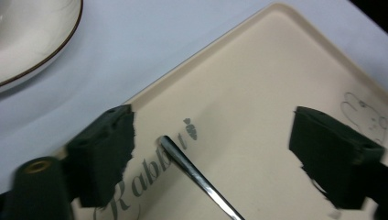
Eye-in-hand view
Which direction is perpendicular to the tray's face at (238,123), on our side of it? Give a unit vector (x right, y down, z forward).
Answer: x=0.32, y=-0.40, z=-0.86
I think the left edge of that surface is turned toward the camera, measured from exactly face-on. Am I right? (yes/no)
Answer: yes
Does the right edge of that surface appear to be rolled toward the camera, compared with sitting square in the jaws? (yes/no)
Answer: no
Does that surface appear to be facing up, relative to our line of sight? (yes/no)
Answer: yes
